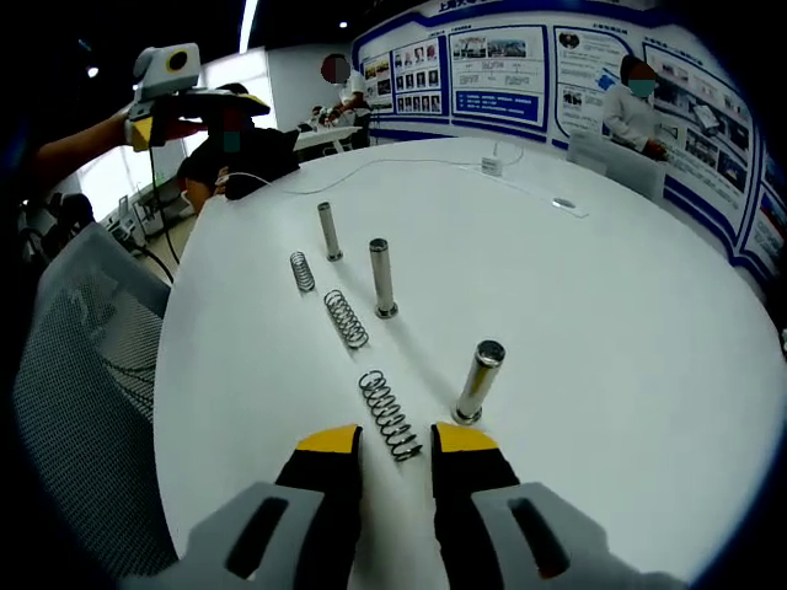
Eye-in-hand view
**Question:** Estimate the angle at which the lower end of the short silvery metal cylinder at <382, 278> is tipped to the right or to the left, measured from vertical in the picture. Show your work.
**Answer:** Ends: lower <387, 317>; upper <377, 238>
Result: 7 degrees right.

